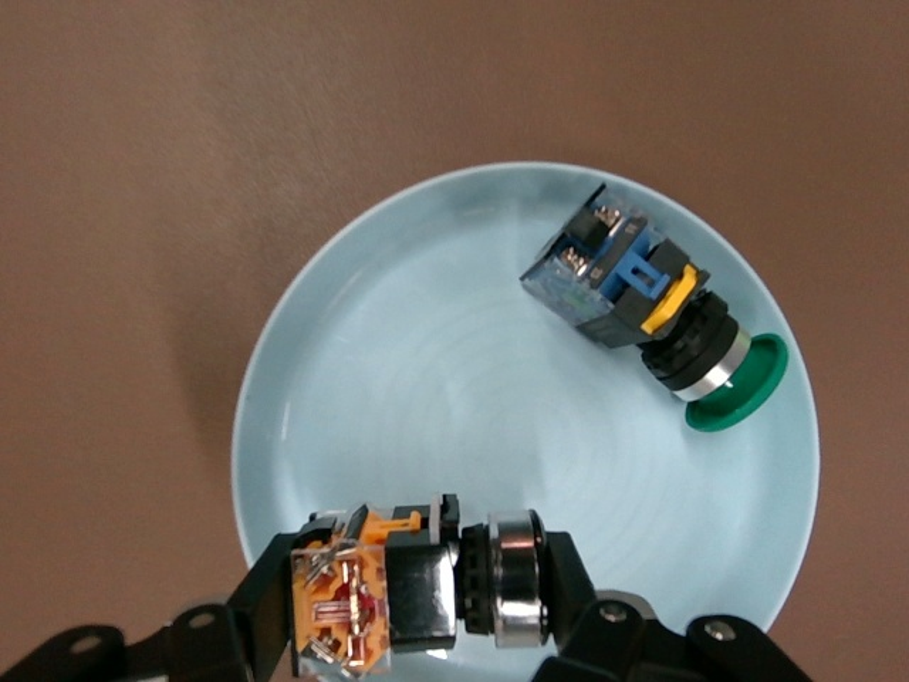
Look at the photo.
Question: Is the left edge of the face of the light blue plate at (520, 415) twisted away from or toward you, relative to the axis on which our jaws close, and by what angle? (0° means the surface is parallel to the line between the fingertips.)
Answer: toward by 5 deg

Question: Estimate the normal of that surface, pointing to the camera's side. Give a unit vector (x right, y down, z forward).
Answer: [0.07, -0.04, -1.00]

